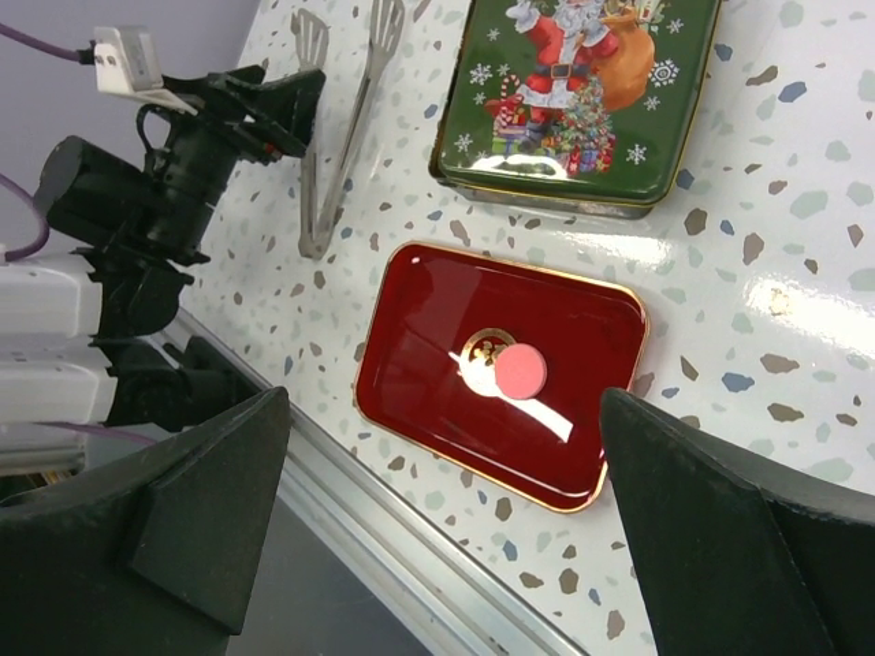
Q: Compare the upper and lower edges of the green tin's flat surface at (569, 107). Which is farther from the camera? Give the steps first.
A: Normal (right, down, forward): x=-0.48, y=-0.08, z=-0.87
Result: Upper.
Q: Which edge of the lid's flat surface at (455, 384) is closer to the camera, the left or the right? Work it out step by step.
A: Normal (right, down, forward): x=-0.56, y=-0.10, z=-0.83
Result: Right.
